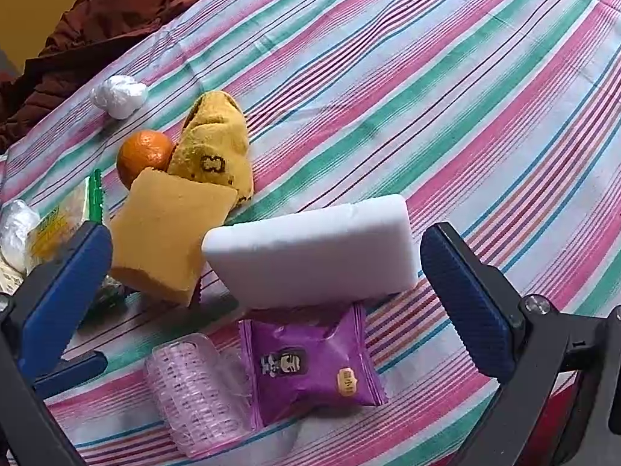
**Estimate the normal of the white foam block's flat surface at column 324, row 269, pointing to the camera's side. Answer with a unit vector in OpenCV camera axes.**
x=-0.05, y=0.73, z=-0.68

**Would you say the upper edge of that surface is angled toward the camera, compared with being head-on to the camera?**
yes

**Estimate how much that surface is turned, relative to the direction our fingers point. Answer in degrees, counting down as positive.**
15

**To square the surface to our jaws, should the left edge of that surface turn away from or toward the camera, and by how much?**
turn it 8° toward the camera

